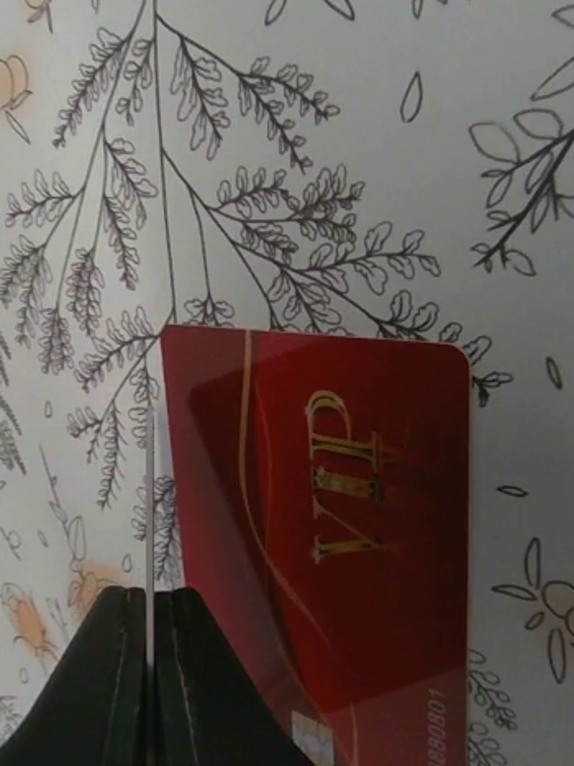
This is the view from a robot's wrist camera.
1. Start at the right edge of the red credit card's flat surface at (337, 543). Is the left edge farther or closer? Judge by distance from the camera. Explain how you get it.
Normal (right, down, forward): [-0.55, 0.26, -0.79]
Result: Farther
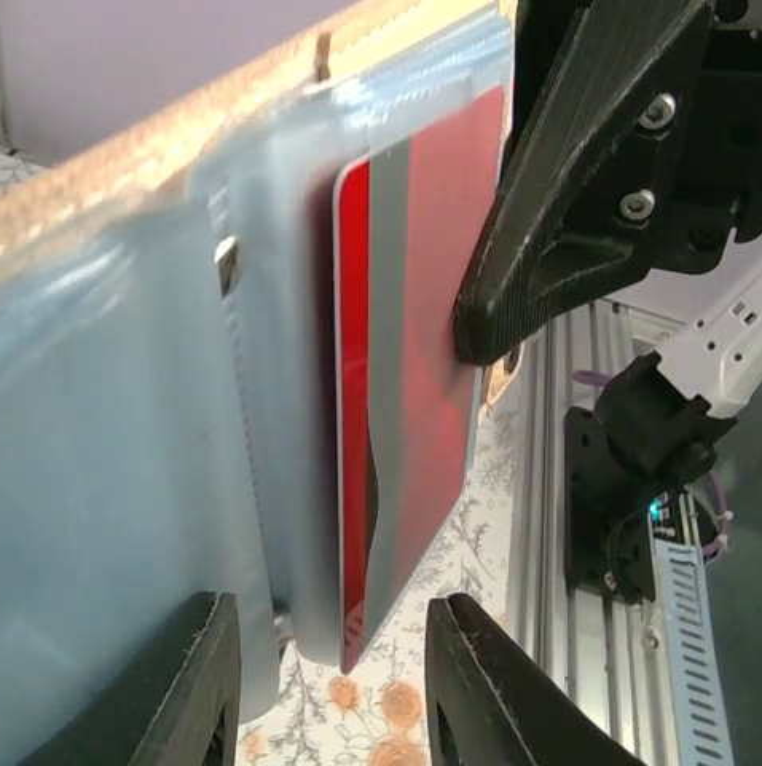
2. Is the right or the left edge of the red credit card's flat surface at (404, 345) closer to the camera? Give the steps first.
Normal (right, down, forward): [0.88, 0.24, -0.40]
Result: The left edge
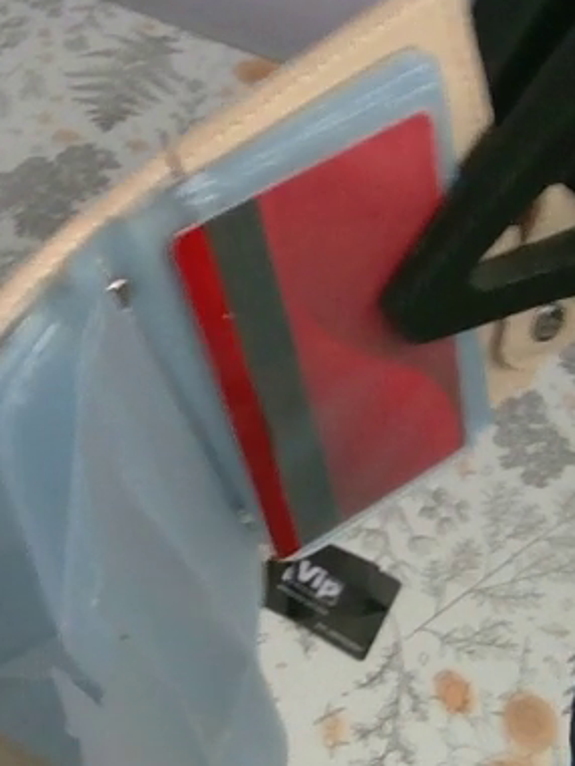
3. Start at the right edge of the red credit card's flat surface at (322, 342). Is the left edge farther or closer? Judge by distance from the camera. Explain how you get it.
Normal (right, down, forward): [0.47, 0.47, -0.75]
Result: Closer
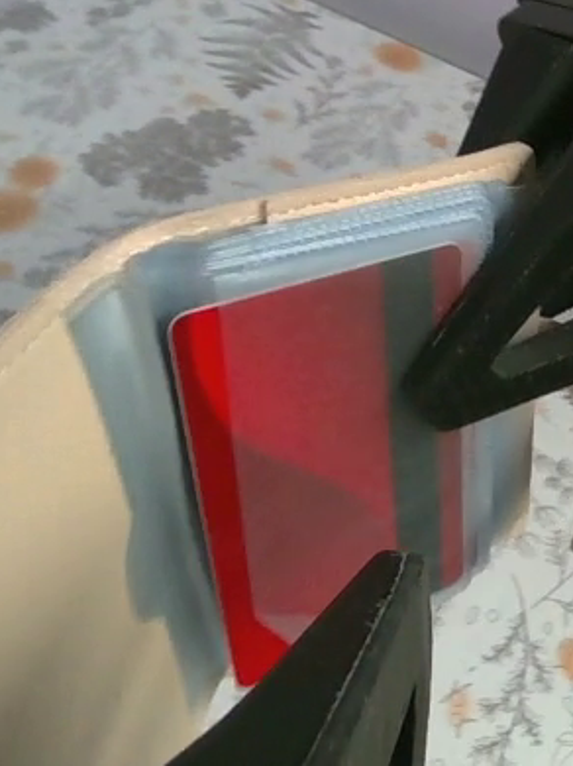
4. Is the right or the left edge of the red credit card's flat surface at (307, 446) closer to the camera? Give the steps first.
Normal (right, down, forward): [0.39, 0.45, -0.80]
Result: The left edge
